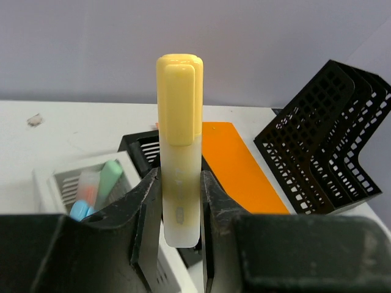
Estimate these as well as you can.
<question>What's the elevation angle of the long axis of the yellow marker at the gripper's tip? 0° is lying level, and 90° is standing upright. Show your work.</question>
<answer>Ends: upper (x=178, y=54); lower (x=182, y=247)
Axis, lower to upper (right, down, forward): x=0.00, y=-0.92, z=-0.38
Up: x=0.42, y=-0.61, z=-0.67
Result: 55°</answer>
